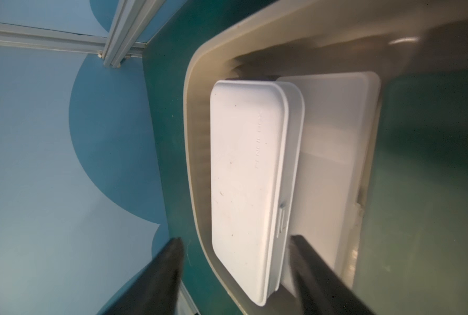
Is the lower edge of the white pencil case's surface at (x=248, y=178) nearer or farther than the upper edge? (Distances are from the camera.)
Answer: Farther
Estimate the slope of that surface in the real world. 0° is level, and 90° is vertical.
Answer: 2°
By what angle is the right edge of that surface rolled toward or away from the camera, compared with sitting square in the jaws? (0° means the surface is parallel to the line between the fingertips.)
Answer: Toward the camera by 49°
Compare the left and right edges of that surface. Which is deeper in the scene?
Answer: The left edge
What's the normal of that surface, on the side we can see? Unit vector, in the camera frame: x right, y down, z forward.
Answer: [-0.75, 0.20, -0.64]
